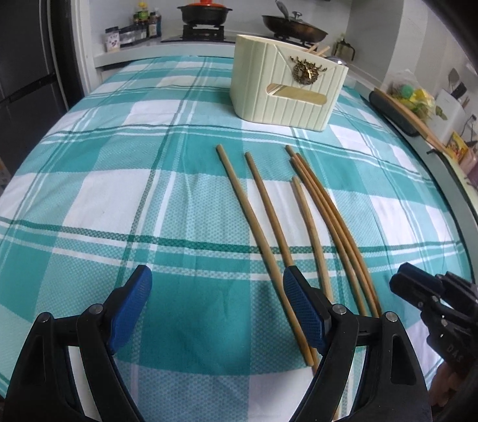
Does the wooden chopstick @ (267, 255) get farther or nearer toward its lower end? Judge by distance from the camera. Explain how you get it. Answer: Ends: lower (309, 367); upper (217, 145)
Axis, upper to lower (right, down, forward): [0.33, 0.79, -0.51]
Result: Nearer.
